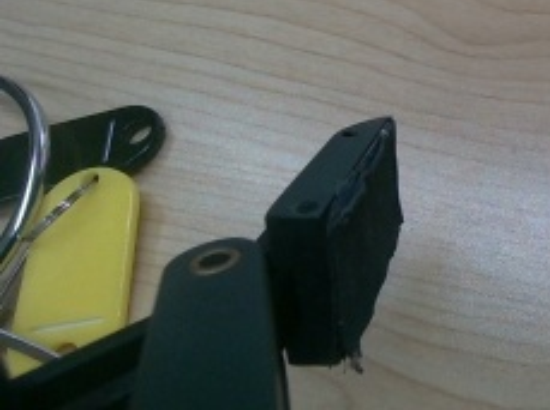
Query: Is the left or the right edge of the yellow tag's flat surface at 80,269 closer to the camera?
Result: right
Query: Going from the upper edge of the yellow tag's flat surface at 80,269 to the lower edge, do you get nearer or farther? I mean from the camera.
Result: nearer
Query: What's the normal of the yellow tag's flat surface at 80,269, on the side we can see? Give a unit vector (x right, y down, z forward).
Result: (-0.32, -0.32, -0.89)
